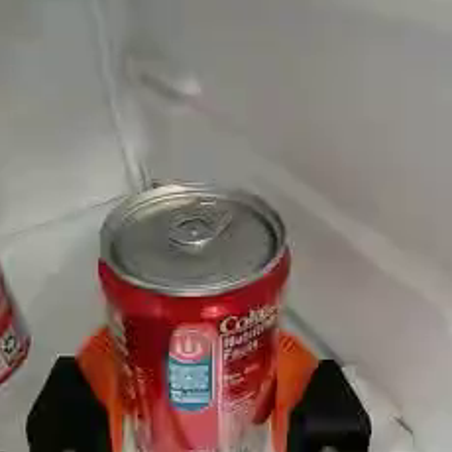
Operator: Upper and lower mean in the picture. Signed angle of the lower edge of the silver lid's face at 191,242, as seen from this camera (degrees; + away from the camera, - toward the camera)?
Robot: -52
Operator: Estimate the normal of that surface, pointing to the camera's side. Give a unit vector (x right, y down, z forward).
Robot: x=-0.06, y=-0.80, z=-0.60
